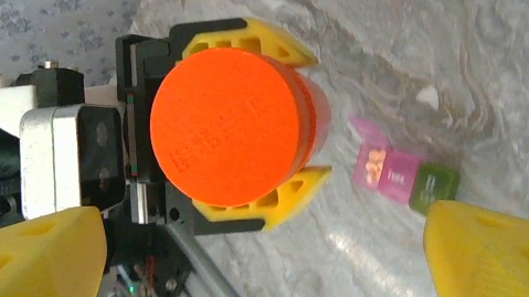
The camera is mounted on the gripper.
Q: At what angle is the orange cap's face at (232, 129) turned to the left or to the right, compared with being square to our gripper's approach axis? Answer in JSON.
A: {"direction": "left", "degrees": 12}
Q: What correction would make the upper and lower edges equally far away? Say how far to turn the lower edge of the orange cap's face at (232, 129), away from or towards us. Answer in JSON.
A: {"turn": "towards", "degrees": 7}
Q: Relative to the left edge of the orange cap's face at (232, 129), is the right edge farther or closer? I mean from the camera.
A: Closer.
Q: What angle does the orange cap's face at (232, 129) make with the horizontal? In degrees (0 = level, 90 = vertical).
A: 33 degrees.
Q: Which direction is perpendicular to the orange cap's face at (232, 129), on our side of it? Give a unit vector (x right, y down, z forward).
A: [-0.18, 0.15, -0.97]
